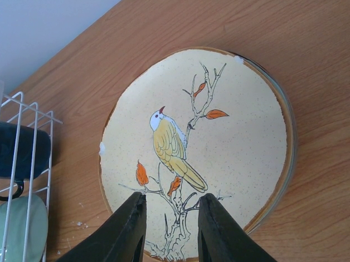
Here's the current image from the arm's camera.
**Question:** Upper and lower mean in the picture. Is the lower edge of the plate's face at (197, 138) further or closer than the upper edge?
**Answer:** closer

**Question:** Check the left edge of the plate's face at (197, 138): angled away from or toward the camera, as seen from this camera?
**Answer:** away from the camera

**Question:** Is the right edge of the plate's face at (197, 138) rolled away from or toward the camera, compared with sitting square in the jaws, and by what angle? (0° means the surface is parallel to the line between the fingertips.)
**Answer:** 33° toward the camera

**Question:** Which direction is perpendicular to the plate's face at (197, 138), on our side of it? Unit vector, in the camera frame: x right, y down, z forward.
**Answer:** [-0.55, -0.21, -0.81]

